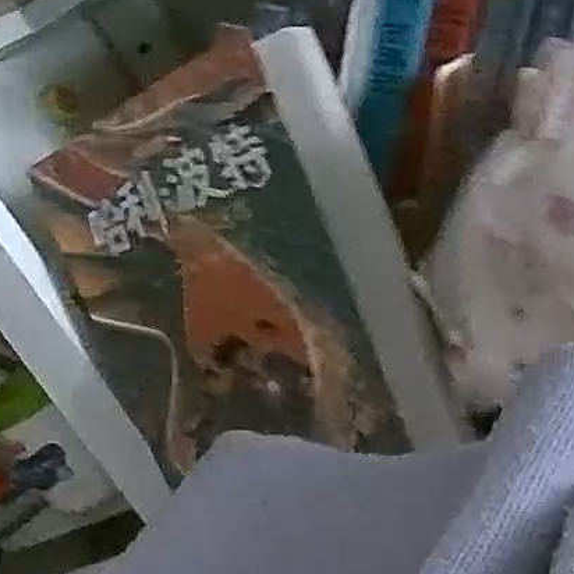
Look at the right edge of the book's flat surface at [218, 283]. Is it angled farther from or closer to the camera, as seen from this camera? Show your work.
Normal (right, down, forward): [-0.59, 0.27, -0.76]
Result: closer

